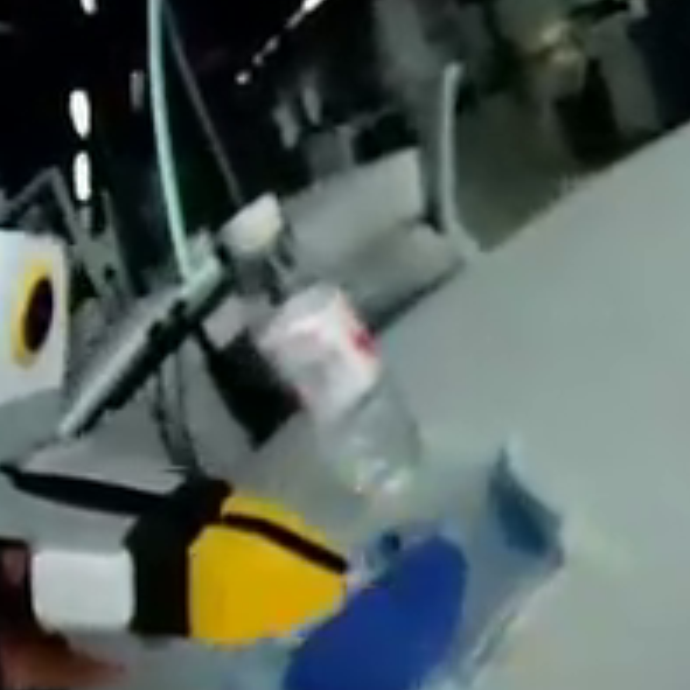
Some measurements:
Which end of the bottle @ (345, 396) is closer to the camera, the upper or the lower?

The upper end.

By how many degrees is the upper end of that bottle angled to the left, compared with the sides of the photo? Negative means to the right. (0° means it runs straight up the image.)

29

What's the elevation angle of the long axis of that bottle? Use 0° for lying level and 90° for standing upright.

86°.

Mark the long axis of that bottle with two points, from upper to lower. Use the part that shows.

(293, 295) and (405, 494)

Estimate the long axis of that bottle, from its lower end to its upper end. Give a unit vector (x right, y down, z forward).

(-0.49, -0.82, -0.31)

